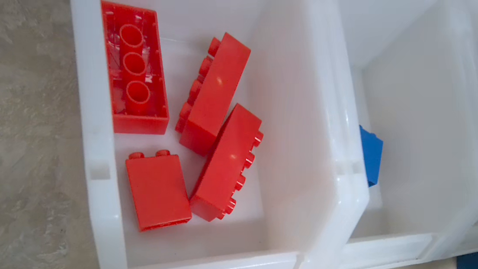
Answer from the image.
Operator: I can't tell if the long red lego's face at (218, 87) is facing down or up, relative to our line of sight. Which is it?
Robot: Up
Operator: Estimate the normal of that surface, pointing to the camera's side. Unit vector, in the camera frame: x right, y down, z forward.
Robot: x=0.33, y=-0.40, z=-0.86
